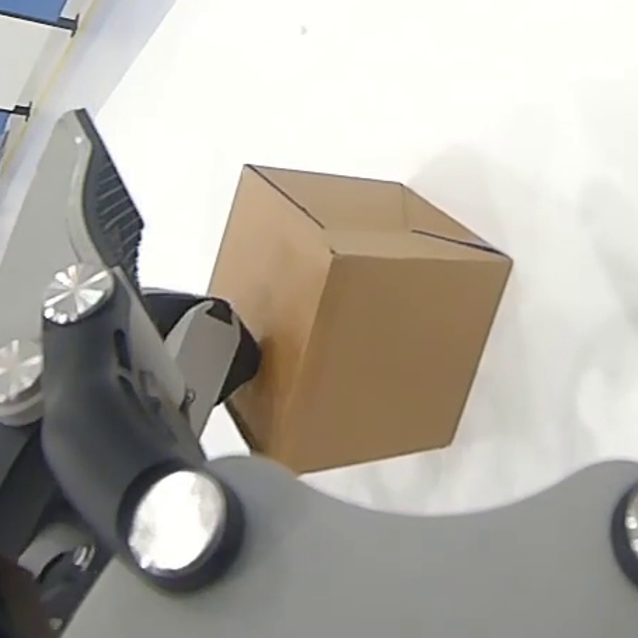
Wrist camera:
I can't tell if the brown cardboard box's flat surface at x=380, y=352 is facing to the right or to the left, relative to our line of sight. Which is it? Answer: right
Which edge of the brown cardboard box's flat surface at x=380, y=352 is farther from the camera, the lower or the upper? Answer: lower
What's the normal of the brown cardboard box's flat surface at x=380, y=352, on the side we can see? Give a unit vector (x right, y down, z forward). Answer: x=0.40, y=0.50, z=-0.77
